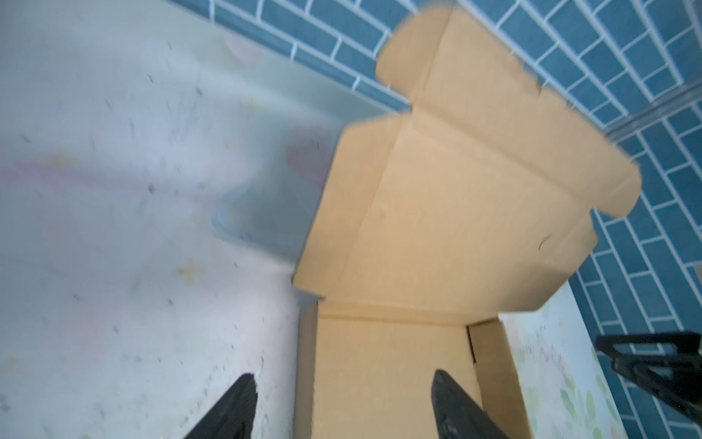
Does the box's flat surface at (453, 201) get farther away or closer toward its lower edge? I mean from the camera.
Farther away
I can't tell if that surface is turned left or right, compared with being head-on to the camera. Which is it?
Right
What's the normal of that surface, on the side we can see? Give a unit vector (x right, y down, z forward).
x=0.32, y=0.49, z=-0.81
